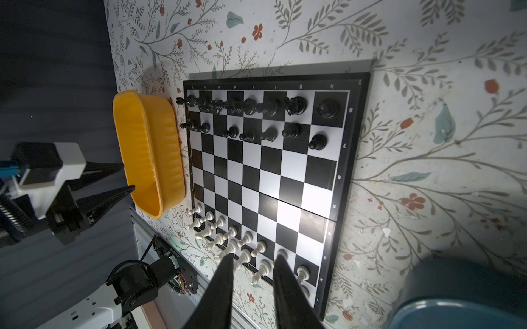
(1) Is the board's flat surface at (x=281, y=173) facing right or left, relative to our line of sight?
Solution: left
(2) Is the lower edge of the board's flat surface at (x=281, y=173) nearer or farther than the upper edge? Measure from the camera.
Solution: farther
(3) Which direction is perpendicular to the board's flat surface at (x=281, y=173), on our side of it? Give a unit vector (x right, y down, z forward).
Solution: [-0.57, 0.23, -0.79]
